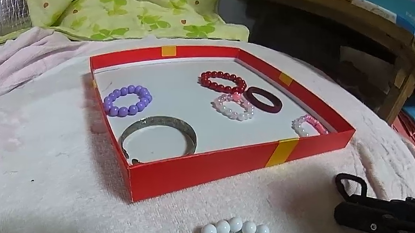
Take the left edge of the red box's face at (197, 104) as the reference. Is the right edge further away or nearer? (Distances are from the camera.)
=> Further away.
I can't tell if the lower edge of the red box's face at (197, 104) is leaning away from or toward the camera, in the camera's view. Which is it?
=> Toward.
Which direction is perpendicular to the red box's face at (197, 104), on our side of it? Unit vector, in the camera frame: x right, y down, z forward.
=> (0.16, -0.84, -0.51)
